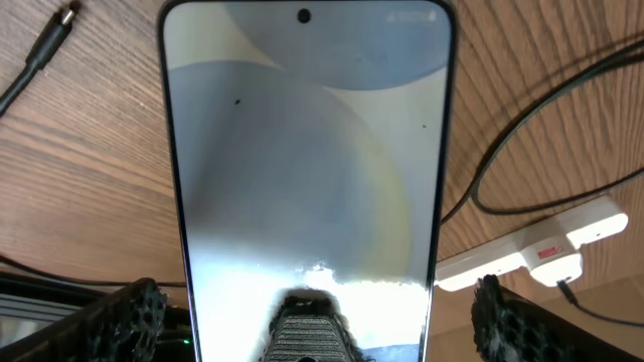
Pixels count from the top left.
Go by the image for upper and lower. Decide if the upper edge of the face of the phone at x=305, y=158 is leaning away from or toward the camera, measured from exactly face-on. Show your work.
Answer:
Normal (right, down, forward): (-0.03, 0.31, -0.95)
Result: Toward the camera
